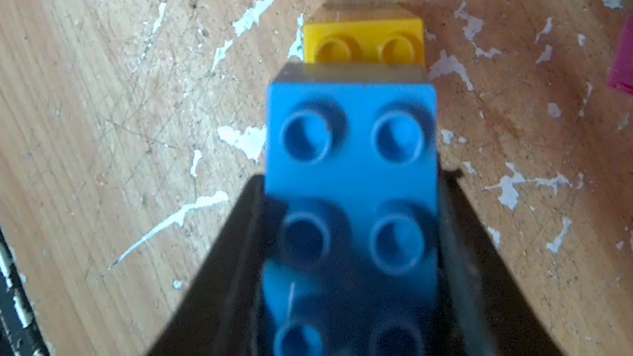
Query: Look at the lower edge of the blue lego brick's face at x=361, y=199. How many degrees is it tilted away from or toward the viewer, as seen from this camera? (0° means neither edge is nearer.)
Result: 20 degrees away
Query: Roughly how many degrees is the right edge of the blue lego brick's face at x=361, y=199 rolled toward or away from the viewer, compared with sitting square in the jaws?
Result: 1 degree away
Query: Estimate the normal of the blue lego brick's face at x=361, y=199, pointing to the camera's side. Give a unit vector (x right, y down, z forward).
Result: (-0.07, 0.31, -0.95)
